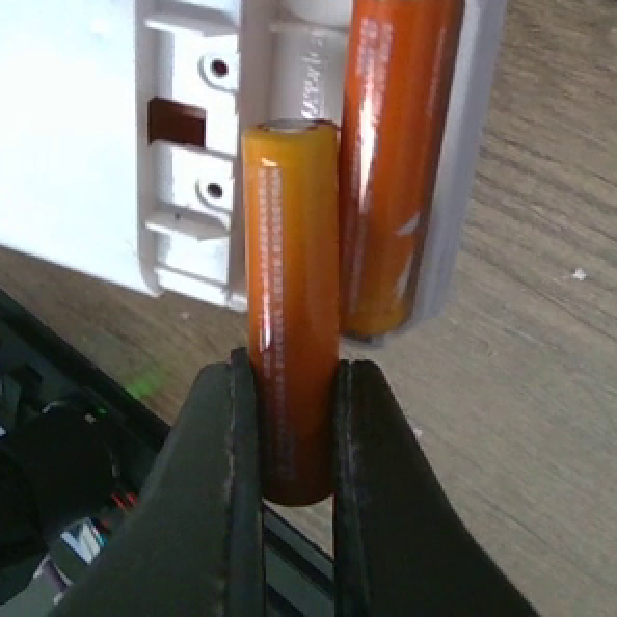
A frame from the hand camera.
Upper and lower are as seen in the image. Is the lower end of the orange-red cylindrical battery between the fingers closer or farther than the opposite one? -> farther
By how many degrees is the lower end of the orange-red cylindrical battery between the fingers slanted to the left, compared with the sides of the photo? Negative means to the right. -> -2
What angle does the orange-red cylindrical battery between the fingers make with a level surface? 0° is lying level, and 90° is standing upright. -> 3°
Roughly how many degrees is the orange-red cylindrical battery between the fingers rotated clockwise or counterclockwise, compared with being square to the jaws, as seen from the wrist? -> CCW by 1°
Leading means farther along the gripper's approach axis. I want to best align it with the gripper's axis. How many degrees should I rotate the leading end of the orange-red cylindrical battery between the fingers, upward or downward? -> turn it down by 75°
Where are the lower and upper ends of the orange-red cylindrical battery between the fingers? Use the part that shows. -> (298, 503) and (286, 122)
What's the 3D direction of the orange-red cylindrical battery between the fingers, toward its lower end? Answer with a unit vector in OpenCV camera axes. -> x=0.03, y=0.92, z=0.39
